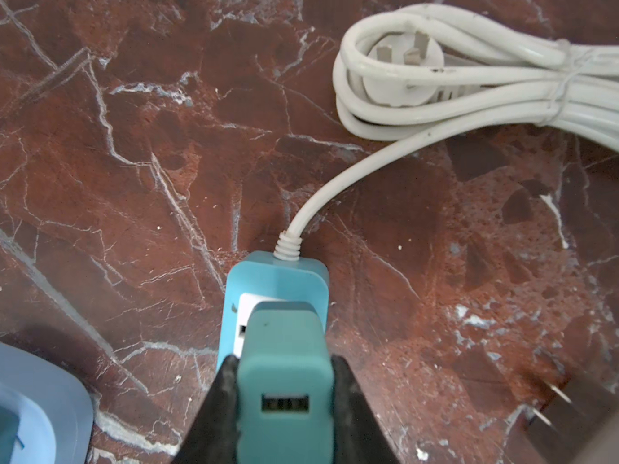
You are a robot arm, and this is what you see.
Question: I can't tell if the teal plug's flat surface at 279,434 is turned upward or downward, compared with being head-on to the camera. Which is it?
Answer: downward

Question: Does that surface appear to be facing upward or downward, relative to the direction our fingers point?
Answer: upward

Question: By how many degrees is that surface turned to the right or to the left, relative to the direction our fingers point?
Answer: to the left by 1 degree

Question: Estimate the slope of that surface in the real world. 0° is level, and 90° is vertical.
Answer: 8 degrees

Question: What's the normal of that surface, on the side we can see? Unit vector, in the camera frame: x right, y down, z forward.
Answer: [0.09, 0.07, -0.99]

